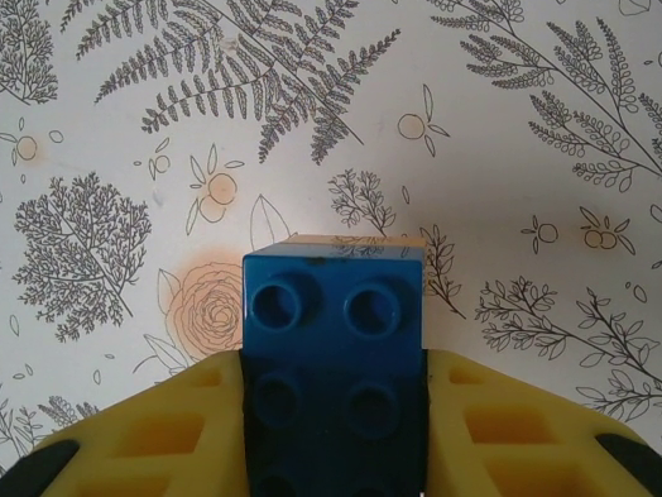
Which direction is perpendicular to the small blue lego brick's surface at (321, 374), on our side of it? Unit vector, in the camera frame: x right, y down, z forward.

(-0.10, 0.06, -0.99)

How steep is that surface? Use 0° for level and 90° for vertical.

8°

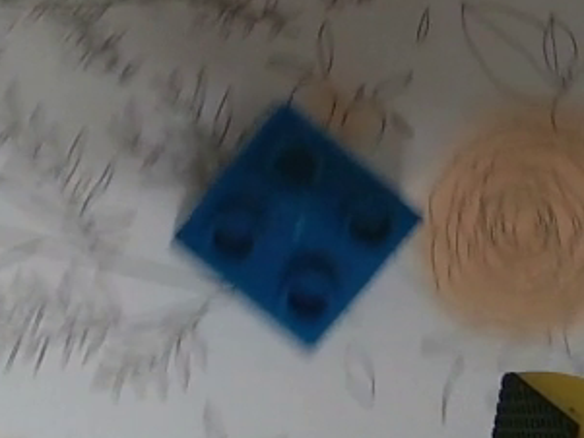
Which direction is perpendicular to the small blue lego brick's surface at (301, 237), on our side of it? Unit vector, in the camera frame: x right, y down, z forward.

(0.08, 0.19, -0.98)

